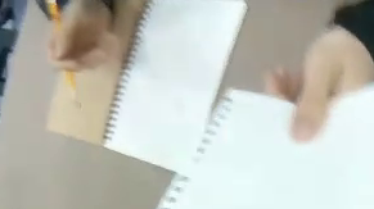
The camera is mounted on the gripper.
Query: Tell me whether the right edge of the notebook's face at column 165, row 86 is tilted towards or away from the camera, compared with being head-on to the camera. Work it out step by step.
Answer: Normal (right, down, forward): [-0.58, -0.17, -0.80]
Result: towards the camera
